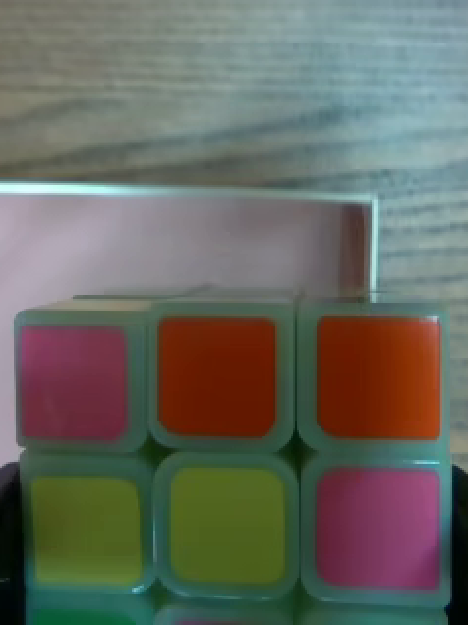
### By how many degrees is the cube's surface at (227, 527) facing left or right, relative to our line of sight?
Left by 6 degrees

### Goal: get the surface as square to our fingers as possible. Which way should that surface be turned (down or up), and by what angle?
Turn it down by 23 degrees

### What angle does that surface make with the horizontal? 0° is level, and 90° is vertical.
5 degrees

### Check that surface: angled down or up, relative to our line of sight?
Down

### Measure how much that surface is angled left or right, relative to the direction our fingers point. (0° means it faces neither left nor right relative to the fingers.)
Left by 6 degrees

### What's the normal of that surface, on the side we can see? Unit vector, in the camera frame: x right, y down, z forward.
x=-0.09, y=0.10, z=-0.99

